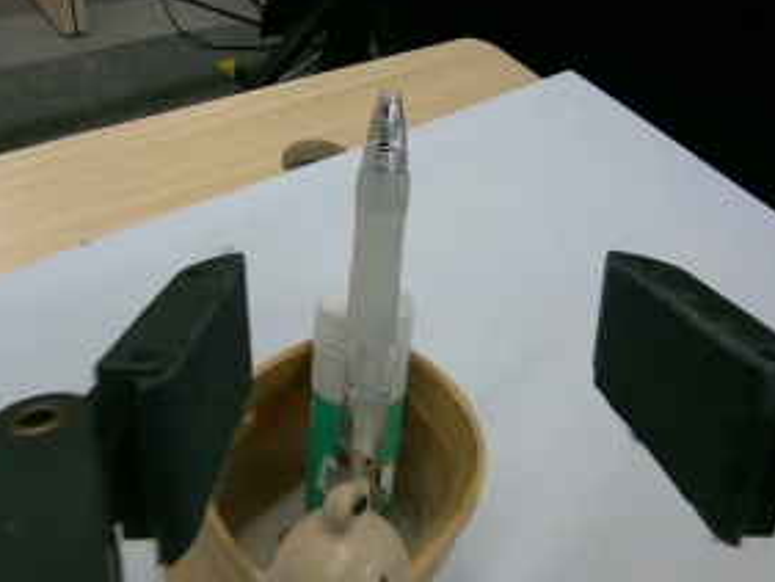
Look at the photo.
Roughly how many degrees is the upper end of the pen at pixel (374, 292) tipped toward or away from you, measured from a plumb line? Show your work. Ends: upper (392, 91); lower (356, 501)
Axis, lower to upper (right, down, forward): x=0.09, y=-0.93, z=-0.36
Up: x=0.23, y=-0.61, z=-0.76
Result: 27 deg away from me.
